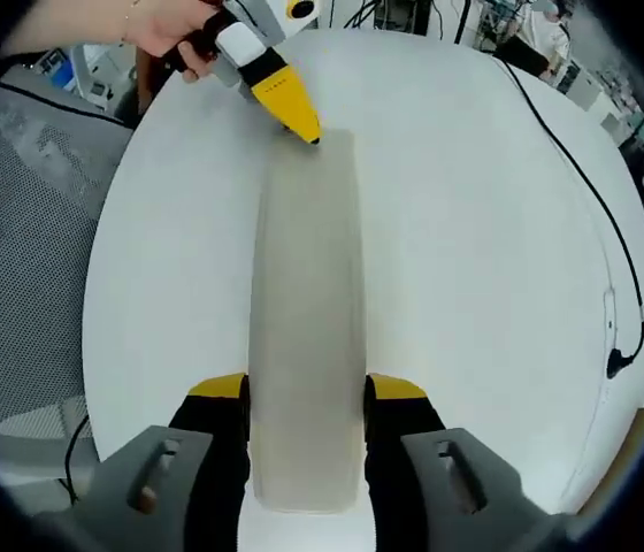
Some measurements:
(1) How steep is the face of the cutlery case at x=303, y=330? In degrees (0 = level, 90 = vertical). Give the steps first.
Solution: Normal (right, down, forward): x=0.03, y=-0.27, z=-0.96
Up: x=-0.05, y=-0.22, z=-0.97
Result: 5°
